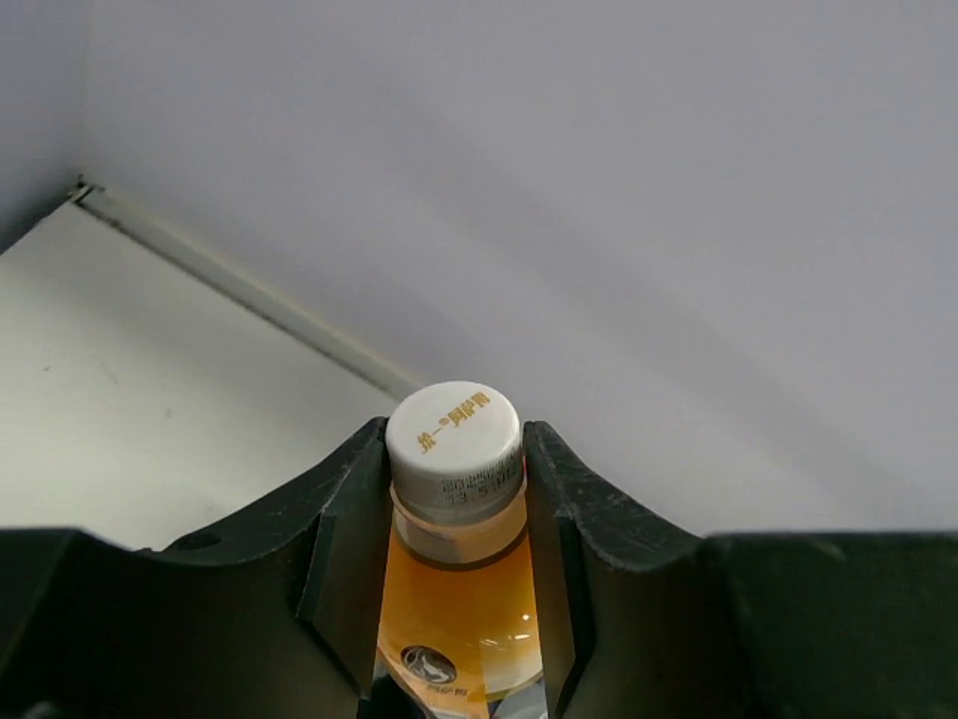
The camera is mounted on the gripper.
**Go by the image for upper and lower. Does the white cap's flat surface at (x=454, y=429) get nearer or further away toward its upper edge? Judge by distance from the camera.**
further away

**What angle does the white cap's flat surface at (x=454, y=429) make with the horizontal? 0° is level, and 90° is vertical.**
41 deg

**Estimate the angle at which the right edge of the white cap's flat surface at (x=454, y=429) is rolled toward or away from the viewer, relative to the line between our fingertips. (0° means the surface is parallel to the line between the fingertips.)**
toward by 3 deg

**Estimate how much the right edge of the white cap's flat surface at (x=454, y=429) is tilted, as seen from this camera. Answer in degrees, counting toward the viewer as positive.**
7

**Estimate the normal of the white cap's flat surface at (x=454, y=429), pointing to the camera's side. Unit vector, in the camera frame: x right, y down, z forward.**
(-0.06, -0.76, -0.64)

